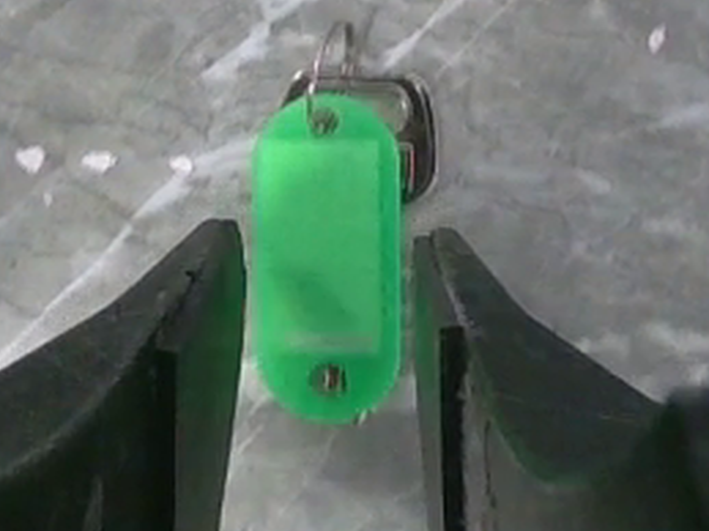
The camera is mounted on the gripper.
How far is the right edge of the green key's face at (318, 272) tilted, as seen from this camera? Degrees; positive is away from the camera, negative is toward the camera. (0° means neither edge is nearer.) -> -7
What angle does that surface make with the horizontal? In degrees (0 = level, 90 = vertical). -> 5°
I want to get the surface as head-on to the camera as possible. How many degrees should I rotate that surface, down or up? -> Turn it 14° up
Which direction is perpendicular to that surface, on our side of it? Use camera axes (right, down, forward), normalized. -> (-0.08, 0.24, -0.97)
